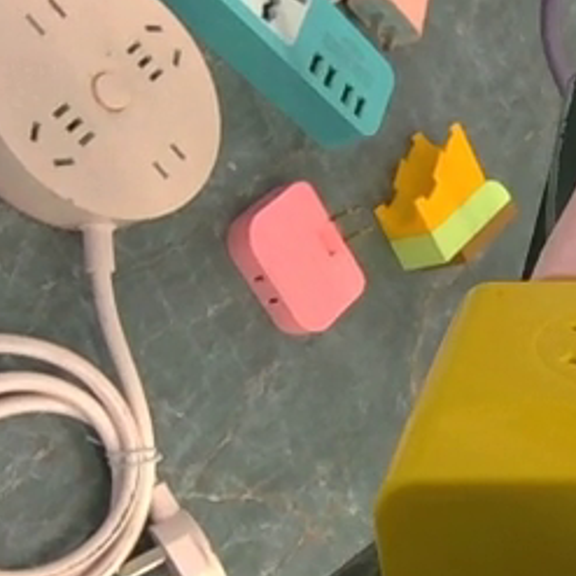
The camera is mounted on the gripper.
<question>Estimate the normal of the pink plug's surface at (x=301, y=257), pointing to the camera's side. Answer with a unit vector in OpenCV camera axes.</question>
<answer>x=0.64, y=-0.11, z=-0.76</answer>
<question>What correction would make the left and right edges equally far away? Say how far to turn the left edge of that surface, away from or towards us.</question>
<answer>turn it 41 degrees away from us</answer>
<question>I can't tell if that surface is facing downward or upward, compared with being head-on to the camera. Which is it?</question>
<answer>up</answer>
